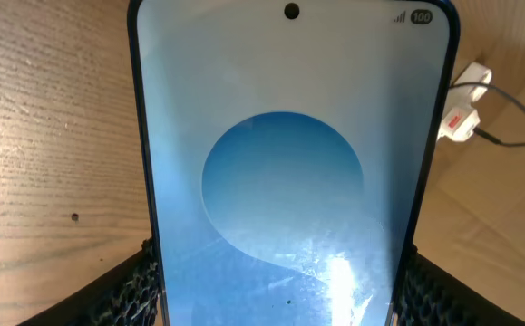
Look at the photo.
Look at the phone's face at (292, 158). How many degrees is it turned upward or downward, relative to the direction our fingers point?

8 degrees upward.

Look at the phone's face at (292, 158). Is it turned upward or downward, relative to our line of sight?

Downward.

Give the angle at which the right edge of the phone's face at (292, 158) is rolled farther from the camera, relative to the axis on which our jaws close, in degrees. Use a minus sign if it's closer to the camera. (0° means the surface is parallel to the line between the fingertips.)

-2

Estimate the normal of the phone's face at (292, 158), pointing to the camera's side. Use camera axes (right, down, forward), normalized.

(-0.10, 0.30, -0.95)

